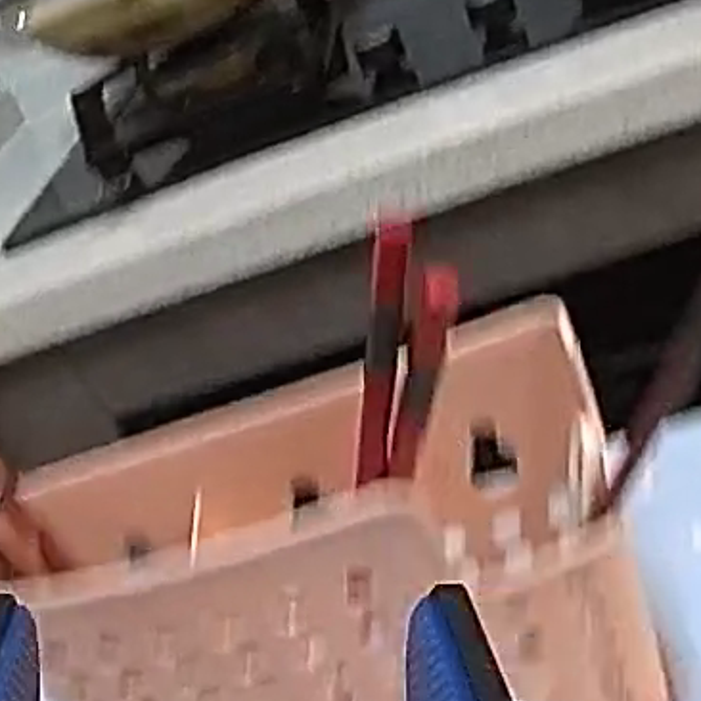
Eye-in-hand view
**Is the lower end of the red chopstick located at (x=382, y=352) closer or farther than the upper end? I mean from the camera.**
Farther

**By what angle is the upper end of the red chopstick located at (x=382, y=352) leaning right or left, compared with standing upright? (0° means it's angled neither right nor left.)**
Right by 23 deg

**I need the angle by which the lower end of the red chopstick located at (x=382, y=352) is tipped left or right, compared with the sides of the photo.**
Left by 6 deg

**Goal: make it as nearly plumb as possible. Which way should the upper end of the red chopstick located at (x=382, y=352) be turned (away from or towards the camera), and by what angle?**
Turn it away from the camera by 13 deg

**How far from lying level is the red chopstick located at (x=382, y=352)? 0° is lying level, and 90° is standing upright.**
64 deg

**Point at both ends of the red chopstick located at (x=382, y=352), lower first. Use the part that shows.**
(x=368, y=488) and (x=395, y=216)

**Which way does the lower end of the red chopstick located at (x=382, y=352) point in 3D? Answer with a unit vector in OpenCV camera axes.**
(-0.06, 0.79, 0.61)

